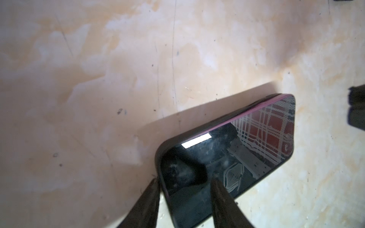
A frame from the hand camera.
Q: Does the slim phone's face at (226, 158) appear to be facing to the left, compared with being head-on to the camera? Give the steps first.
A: Normal (right, down, forward): x=0.37, y=0.08, z=-0.93
Result: No.
